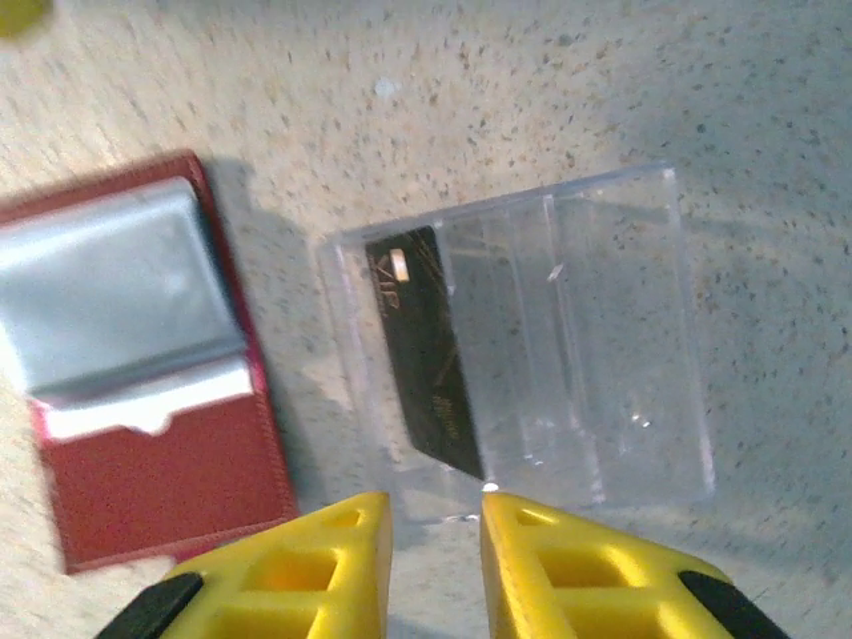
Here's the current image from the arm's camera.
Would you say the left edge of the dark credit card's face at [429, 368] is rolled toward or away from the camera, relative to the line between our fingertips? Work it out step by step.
Normal (right, down, forward): [-0.77, 0.25, -0.58]
Line between the fingertips: [1.00, -0.01, -0.01]
Result: away
